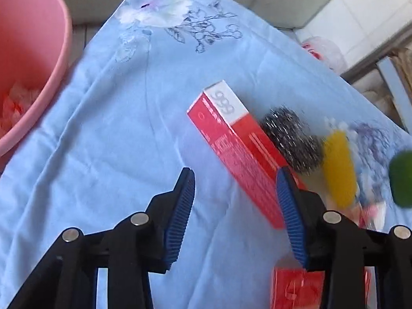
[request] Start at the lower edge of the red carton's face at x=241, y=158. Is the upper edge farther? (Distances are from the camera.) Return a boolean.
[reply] false
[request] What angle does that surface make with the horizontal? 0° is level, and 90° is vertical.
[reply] 85°
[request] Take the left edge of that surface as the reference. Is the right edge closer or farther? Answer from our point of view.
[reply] closer
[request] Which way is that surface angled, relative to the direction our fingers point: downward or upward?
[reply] down
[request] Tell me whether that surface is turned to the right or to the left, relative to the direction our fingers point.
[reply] left
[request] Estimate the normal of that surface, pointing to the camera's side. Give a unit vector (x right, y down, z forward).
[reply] x=-0.70, y=0.52, z=-0.50
